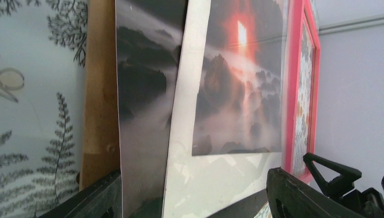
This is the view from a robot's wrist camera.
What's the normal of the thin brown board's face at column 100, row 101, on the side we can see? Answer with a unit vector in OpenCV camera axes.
x=0.76, y=0.04, z=-0.65
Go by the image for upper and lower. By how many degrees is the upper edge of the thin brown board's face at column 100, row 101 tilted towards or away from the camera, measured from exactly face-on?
1° towards.
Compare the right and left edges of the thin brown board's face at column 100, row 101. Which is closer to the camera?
Left.
